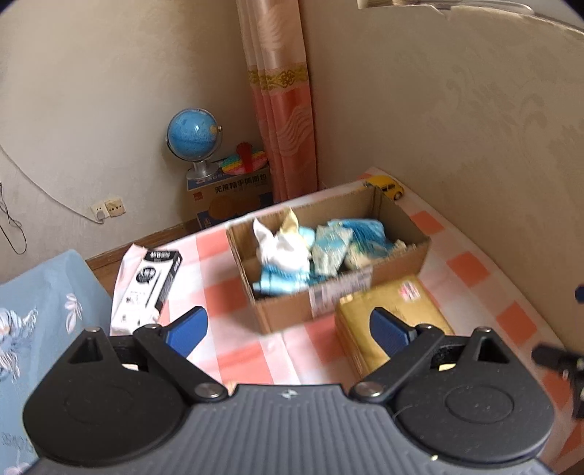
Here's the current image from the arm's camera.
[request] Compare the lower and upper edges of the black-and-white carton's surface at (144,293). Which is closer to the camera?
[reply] Lower.
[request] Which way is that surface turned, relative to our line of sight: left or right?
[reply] Left.
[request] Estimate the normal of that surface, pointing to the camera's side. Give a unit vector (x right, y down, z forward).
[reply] x=-0.07, y=-0.74, z=-0.67
